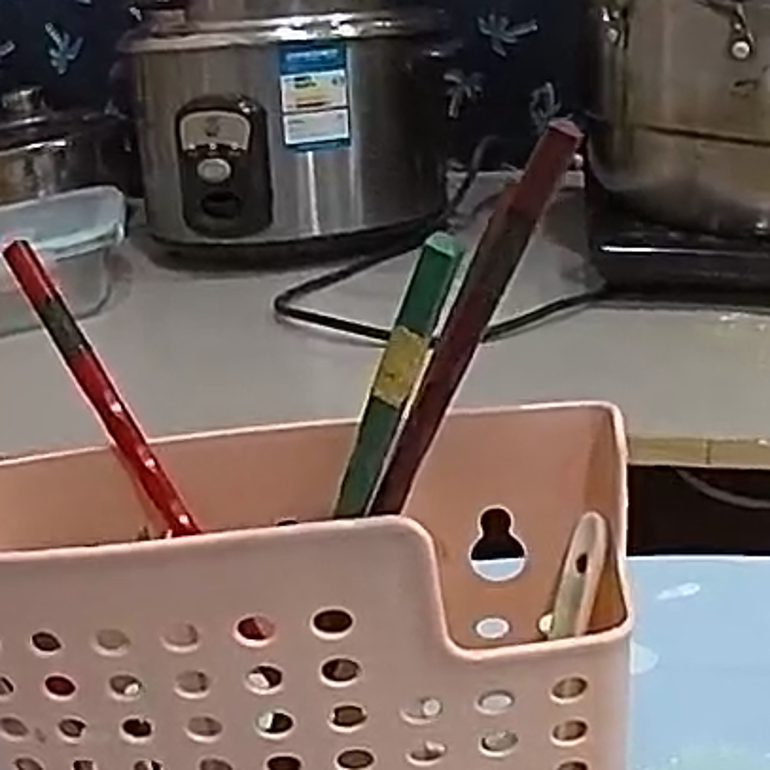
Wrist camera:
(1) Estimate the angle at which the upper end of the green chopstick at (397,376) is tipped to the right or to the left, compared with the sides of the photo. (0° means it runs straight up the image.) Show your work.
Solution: Ends: upper (450,233); lower (346,521)
Result: to the right by 20 degrees
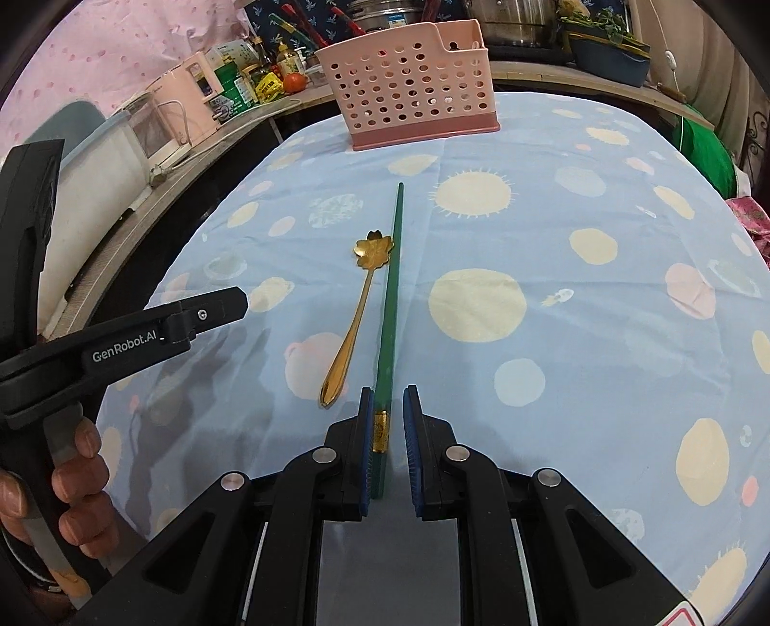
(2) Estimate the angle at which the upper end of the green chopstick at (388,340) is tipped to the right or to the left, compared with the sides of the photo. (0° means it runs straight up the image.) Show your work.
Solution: Ends: upper (400,182); lower (375,498)
Result: to the right by 5 degrees
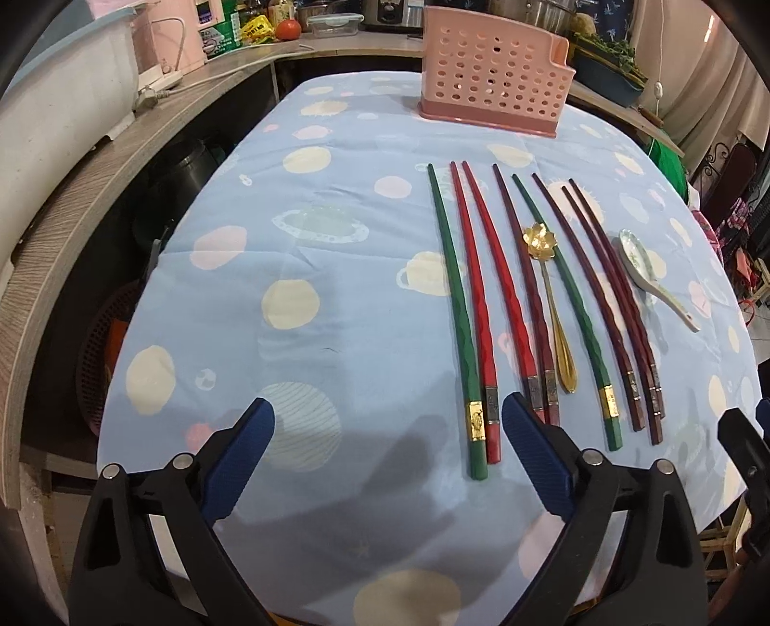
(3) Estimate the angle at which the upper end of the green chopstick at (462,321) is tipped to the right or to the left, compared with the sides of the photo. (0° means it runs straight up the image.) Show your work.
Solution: Ends: upper (429,164); lower (480,480)
Result: to the left by 9 degrees
